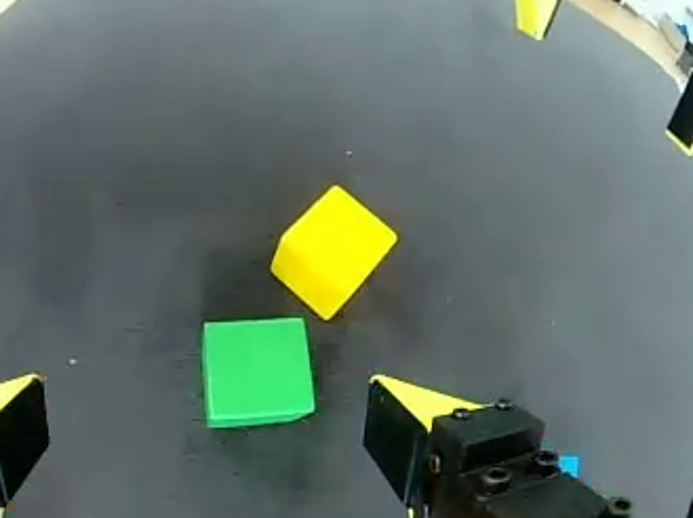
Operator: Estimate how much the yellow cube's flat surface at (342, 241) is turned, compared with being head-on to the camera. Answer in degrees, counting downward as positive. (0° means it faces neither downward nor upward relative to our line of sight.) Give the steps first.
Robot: Normal (right, down, forward): x=0.29, y=-0.35, z=-0.89
Result: -24
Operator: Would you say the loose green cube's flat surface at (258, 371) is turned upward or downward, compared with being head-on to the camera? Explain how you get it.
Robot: Normal (right, down, forward): x=0.29, y=-0.42, z=-0.86
Result: Upward
